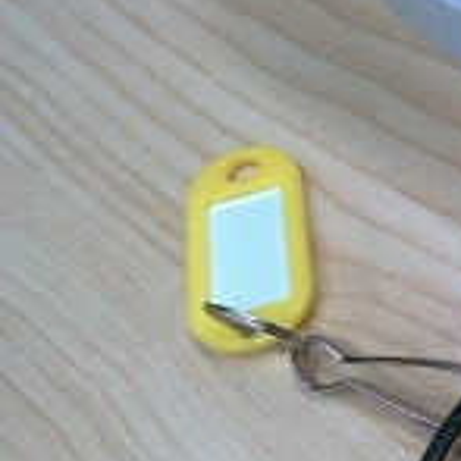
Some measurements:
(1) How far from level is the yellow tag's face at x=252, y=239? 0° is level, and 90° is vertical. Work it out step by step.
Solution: Normal (right, down, forward): x=-0.45, y=-0.60, z=-0.67
Up: x=-0.45, y=-0.58, z=-0.68
Result: 1°.
